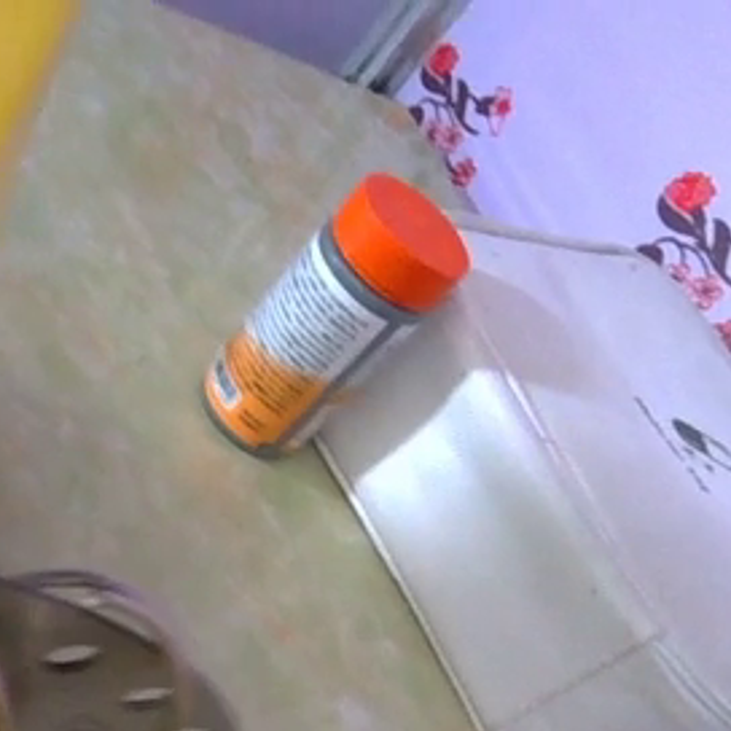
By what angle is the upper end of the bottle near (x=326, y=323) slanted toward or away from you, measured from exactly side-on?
25 degrees toward me.
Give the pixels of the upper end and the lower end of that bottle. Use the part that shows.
(x=433, y=200) and (x=227, y=436)
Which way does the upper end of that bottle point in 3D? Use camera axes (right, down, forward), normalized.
x=0.63, y=-0.66, z=-0.42
